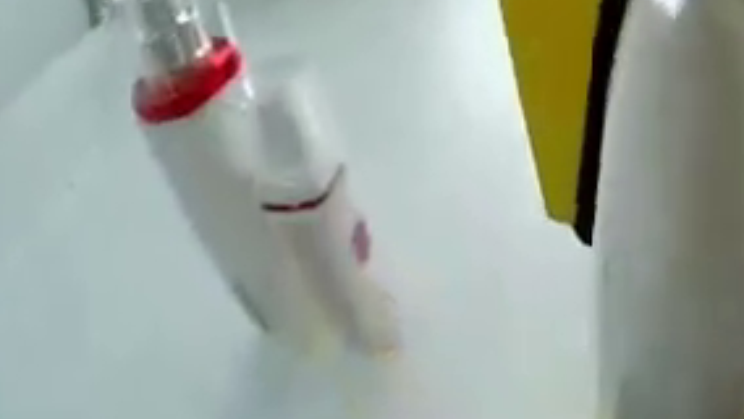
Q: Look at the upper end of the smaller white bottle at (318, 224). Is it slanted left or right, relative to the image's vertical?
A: left
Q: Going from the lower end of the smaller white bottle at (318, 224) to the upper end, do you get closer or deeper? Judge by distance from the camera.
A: closer
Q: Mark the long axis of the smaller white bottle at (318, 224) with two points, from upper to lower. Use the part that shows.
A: (273, 86) and (377, 357)
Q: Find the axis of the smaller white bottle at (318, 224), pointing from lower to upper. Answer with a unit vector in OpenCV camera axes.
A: x=-0.26, y=-0.80, z=-0.55
